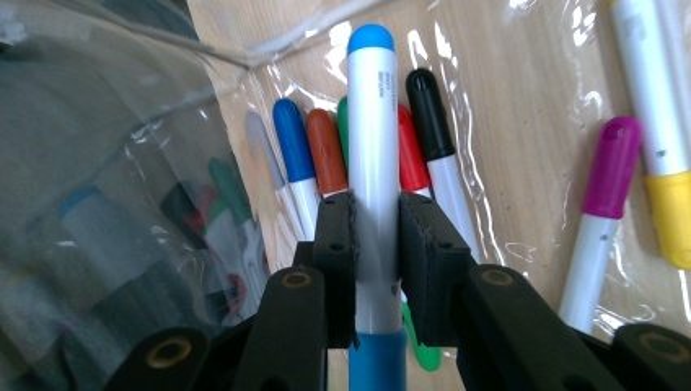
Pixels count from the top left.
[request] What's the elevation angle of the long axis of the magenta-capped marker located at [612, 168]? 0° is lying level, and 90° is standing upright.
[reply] 4°
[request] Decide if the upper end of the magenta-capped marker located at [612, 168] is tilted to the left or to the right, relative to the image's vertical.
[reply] to the right
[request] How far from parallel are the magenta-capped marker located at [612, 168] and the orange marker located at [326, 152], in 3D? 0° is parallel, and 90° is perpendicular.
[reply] 23°
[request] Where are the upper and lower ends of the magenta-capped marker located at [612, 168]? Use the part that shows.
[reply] [626, 117] and [600, 216]
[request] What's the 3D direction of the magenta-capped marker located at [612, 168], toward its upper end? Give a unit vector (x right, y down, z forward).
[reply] [0.17, -0.98, -0.12]
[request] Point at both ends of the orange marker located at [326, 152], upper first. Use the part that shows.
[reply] [316, 109] and [336, 194]
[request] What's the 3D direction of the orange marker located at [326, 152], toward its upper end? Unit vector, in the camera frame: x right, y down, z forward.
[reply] [-0.22, -0.97, -0.06]
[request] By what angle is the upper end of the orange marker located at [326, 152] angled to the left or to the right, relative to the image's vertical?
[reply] 13° to the left
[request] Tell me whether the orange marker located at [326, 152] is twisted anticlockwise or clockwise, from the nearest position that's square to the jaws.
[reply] anticlockwise
